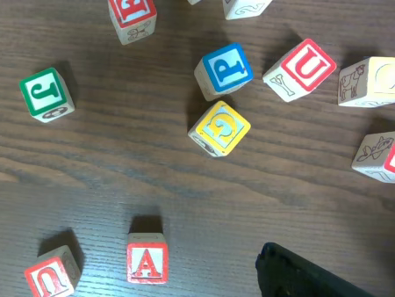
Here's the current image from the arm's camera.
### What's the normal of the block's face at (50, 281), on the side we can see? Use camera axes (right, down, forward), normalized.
x=0.23, y=-0.04, z=-0.97

